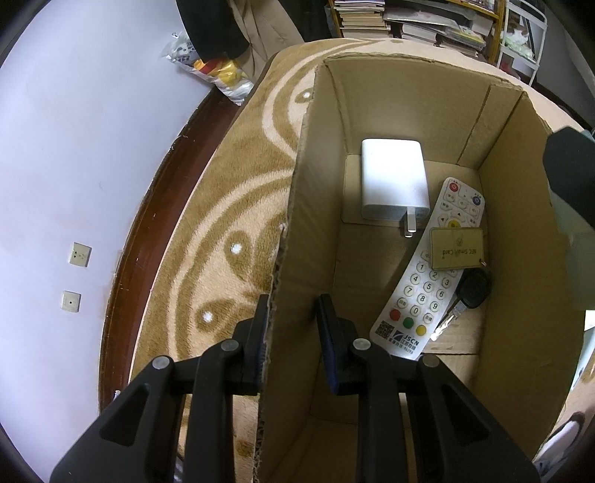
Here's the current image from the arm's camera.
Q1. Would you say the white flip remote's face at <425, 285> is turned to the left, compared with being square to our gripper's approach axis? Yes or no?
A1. yes

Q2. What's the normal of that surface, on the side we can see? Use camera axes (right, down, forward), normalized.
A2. x=-0.27, y=-0.27, z=-0.93

